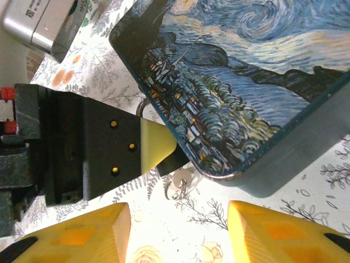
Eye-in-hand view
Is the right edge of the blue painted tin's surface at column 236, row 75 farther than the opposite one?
No
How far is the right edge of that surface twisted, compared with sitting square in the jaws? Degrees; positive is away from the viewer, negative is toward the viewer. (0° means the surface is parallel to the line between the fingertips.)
-30
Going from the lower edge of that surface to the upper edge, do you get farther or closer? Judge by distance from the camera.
Farther
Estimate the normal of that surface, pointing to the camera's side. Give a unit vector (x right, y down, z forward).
(-0.52, -0.33, -0.79)
